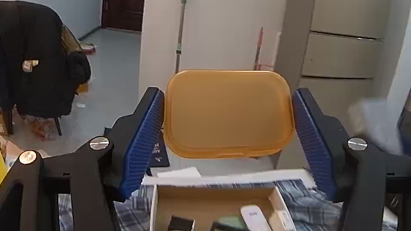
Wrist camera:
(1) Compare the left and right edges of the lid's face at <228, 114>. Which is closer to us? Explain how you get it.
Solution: Normal (right, down, forward): x=0.13, y=-0.11, z=-0.98
Result: the left edge
